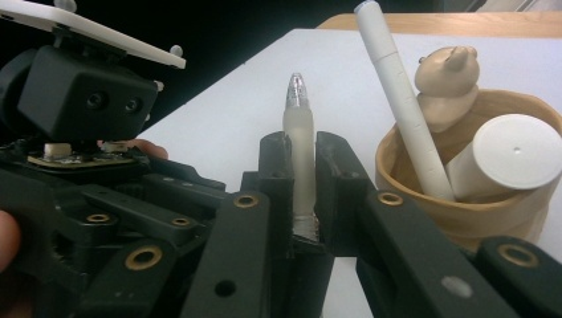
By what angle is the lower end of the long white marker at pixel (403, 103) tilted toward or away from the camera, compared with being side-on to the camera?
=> 1° away from the camera
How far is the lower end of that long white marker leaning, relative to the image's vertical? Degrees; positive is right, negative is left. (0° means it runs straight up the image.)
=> 21
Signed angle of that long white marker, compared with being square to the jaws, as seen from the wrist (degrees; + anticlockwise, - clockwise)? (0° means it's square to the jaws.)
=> 23
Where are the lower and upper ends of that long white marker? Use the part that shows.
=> (442, 203) and (363, 1)
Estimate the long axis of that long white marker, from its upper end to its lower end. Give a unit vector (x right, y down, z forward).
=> x=0.37, y=0.93, z=0.03
